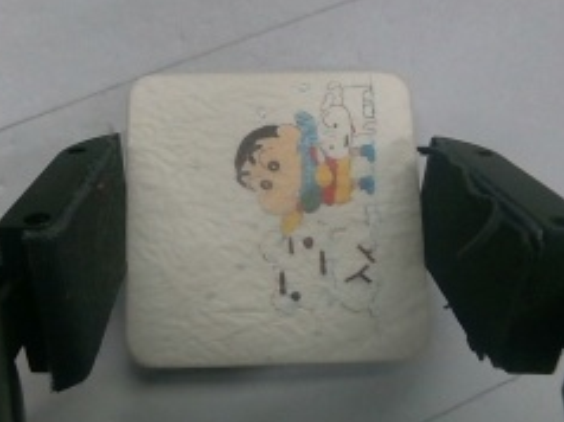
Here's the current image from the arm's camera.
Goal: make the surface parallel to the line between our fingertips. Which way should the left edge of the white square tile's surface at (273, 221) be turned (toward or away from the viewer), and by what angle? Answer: Turn it 1 deg away from the viewer.
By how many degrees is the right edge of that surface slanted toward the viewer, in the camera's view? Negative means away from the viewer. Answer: -5
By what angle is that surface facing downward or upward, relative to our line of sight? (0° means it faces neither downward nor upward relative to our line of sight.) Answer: 9 deg upward.
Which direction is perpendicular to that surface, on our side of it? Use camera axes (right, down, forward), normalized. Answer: (0.10, -0.18, -0.98)
